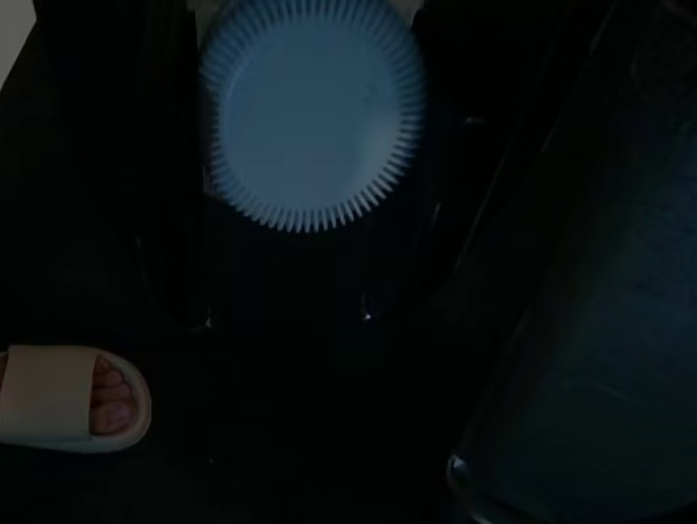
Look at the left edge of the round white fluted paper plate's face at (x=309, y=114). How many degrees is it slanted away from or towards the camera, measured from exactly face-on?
2° towards
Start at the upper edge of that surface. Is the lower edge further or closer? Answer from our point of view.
further
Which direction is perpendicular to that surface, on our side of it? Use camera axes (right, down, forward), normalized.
[0.09, 0.43, -0.90]
